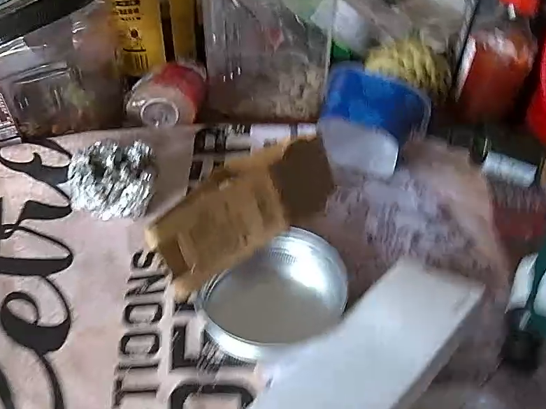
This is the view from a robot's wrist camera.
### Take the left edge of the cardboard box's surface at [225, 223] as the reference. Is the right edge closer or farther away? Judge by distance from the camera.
farther away

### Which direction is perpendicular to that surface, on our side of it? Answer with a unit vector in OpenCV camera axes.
(0.53, -0.06, -0.85)

